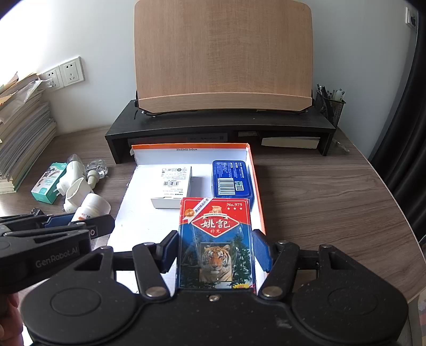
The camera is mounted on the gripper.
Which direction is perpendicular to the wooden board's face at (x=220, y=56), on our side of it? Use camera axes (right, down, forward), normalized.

[0.03, 0.45, -0.89]

